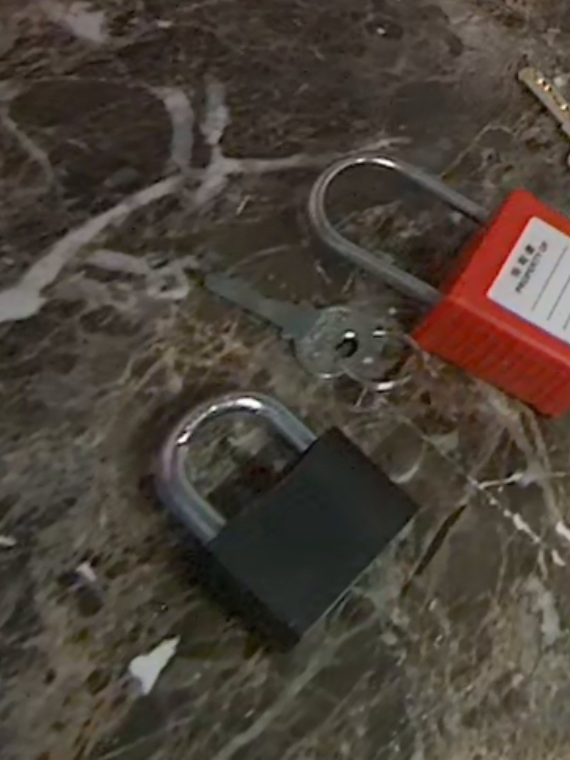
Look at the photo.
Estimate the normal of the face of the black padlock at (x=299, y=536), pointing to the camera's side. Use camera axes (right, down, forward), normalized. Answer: [0.37, -0.39, -0.84]
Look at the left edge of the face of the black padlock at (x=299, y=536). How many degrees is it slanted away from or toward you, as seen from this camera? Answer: Toward by 24 degrees.
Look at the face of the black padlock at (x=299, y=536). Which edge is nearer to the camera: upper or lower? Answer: Lower.
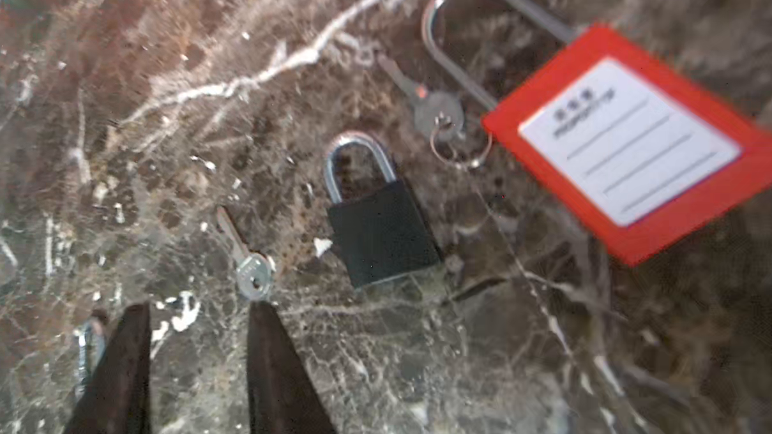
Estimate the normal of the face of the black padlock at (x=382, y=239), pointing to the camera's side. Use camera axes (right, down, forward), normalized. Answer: [-0.31, 0.03, -0.95]
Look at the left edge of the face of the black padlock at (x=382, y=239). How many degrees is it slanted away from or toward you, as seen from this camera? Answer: Away by 19 degrees.
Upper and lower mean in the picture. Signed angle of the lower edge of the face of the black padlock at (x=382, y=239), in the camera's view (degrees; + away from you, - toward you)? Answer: 4
